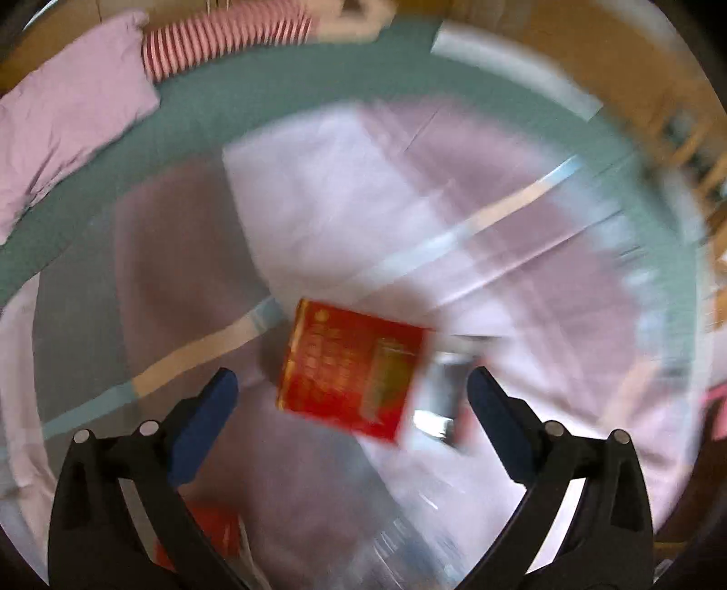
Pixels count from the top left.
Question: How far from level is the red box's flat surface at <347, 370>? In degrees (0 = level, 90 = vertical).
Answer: 15°

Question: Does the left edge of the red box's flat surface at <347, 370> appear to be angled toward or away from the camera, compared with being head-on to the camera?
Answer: Away

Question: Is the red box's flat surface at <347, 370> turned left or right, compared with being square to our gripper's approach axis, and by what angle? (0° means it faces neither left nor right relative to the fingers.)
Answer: Left by 9°

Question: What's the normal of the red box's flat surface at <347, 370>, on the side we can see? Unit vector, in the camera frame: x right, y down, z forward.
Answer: x=-0.09, y=-0.22, z=-0.97

